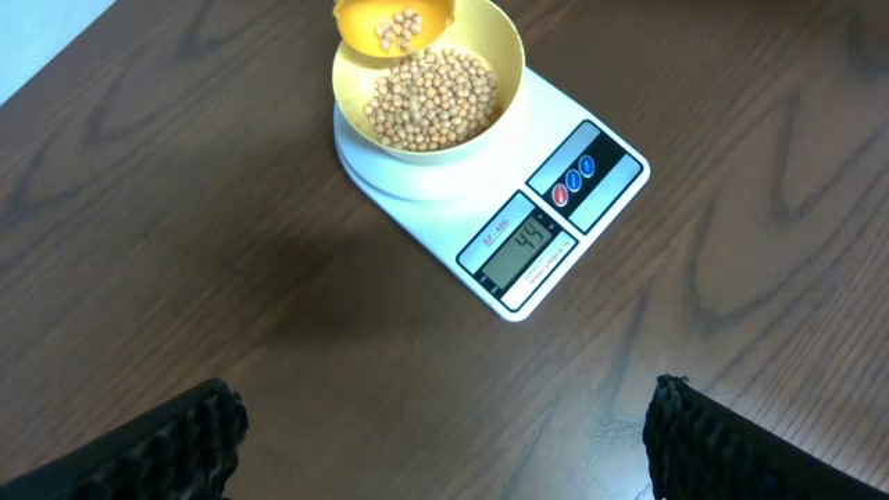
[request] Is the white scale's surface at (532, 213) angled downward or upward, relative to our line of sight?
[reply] Upward.
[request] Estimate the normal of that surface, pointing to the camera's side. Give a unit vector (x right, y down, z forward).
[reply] (-0.03, -0.19, -0.98)
